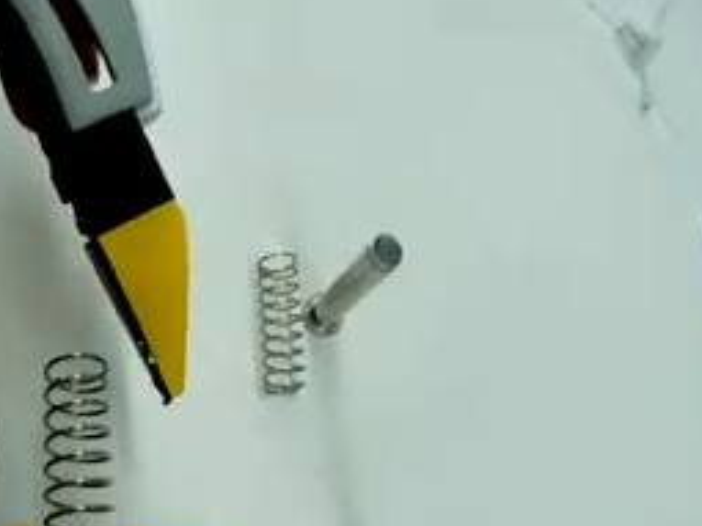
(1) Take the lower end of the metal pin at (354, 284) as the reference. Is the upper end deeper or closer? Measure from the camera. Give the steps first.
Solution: Ends: upper (396, 240); lower (310, 327)
Axis, lower to upper (right, down, forward): (0.39, -0.42, -0.82)
Result: closer
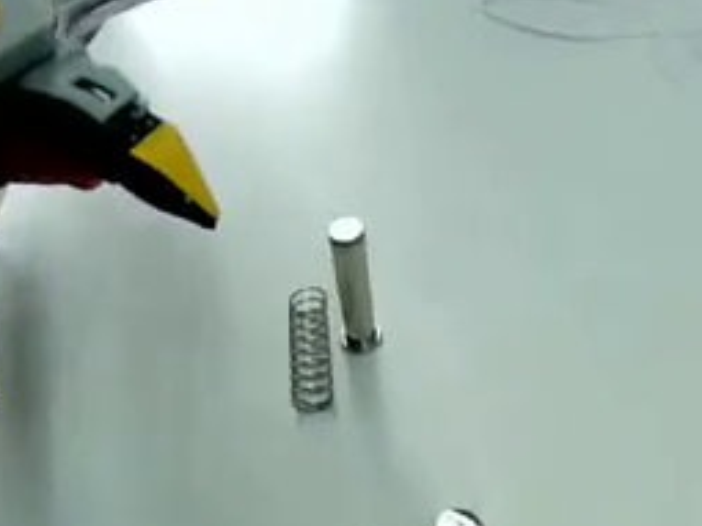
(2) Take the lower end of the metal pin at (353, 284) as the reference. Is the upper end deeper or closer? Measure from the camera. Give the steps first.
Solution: Ends: upper (345, 218); lower (363, 351)
Axis, lower to upper (right, down, forward): (-0.11, -0.71, -0.70)
Result: closer
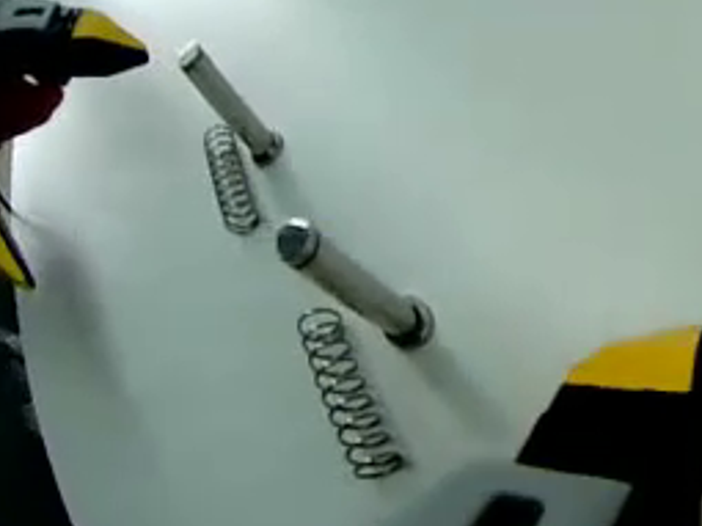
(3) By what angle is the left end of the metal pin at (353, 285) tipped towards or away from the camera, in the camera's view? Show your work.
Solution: Ends: left (281, 227); right (430, 338)
Axis, right to left (right, down, forward): (-0.52, -0.39, -0.76)
Result: 52° towards the camera
